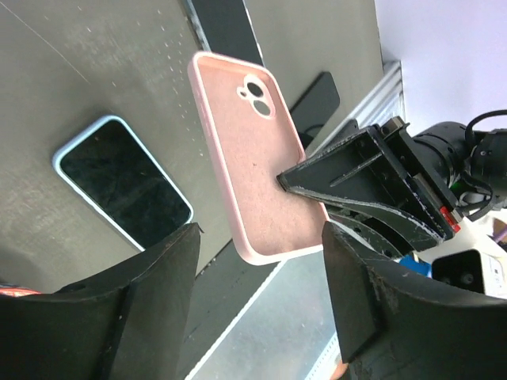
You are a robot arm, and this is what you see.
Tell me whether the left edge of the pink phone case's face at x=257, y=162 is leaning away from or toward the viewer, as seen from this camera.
Toward.

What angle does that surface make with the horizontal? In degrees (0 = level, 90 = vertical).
36°.

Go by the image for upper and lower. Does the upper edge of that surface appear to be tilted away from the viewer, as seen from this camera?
Yes.

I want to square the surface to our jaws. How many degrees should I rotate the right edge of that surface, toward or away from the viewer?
Turn it 33° toward the viewer.

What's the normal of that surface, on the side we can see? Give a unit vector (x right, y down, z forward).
(0.52, -0.38, -0.77)

